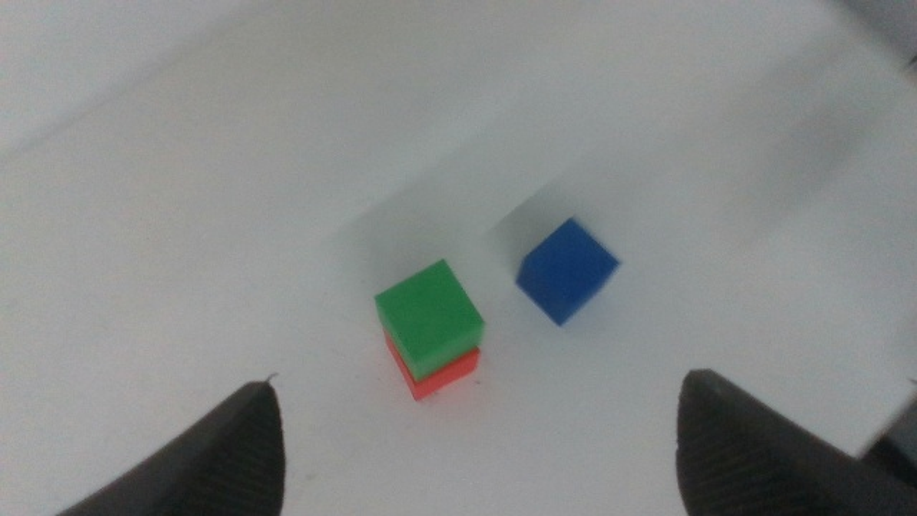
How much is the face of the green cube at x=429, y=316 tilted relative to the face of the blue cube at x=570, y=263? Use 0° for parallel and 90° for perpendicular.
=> 2°
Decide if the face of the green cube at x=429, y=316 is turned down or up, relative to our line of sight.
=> up
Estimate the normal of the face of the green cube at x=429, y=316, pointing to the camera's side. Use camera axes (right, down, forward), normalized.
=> x=0.01, y=-0.39, z=-0.92
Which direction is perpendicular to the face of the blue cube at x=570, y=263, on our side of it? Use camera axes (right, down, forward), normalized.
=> x=-0.01, y=-0.37, z=-0.93
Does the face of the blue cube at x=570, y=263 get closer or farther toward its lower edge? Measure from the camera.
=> closer
